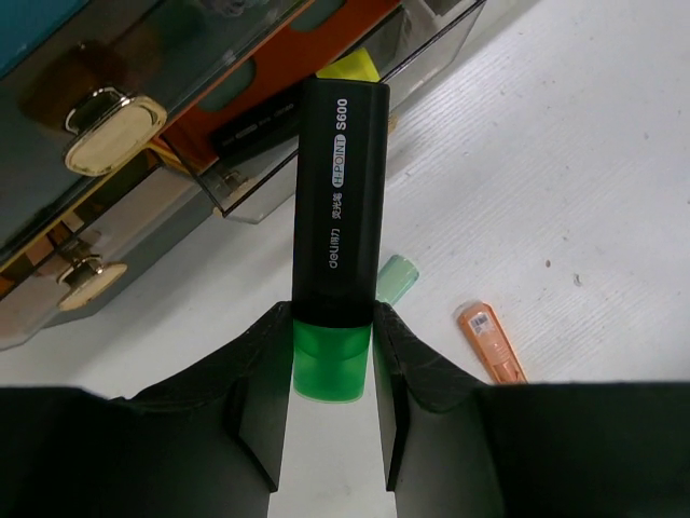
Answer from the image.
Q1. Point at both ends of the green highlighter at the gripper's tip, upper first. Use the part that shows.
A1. (342, 80) and (331, 402)

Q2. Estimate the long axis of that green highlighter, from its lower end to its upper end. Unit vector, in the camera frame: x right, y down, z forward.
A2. [0.04, -0.94, -0.33]

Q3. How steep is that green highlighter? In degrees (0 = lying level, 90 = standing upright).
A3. 18 deg

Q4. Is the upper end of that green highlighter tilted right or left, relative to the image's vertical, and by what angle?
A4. Right by 2 deg

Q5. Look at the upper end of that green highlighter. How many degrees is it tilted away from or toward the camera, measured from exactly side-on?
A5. Toward by 20 deg

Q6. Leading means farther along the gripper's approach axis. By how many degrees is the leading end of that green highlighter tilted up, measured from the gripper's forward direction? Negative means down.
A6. 59

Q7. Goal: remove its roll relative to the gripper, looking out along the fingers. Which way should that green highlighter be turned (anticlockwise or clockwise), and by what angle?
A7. Turn it anticlockwise by 3 deg

